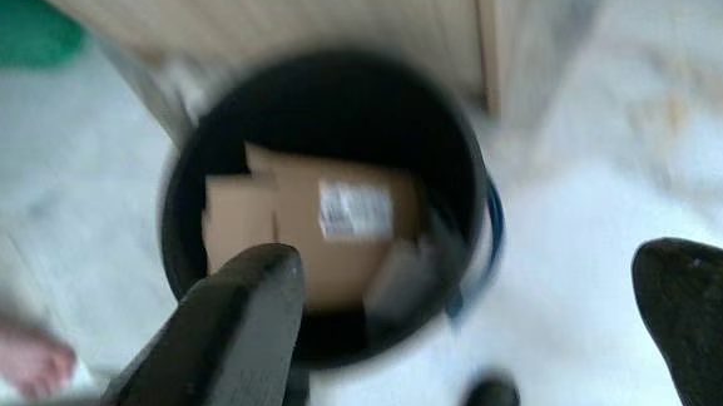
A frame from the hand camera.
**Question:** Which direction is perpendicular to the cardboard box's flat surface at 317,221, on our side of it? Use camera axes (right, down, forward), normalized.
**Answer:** [0.52, -0.02, -0.85]

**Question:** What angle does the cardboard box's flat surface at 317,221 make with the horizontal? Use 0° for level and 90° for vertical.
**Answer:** 50°.

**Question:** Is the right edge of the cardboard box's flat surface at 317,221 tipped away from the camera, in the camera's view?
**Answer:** Yes.

